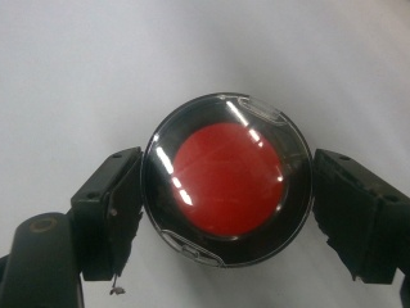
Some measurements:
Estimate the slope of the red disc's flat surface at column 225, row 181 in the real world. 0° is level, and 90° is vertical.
4 degrees
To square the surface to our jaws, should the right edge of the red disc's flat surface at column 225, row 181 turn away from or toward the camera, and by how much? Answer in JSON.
{"turn": "toward", "degrees": 1}
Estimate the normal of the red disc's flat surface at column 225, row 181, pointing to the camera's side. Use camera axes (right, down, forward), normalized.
x=0.04, y=-0.12, z=-0.99
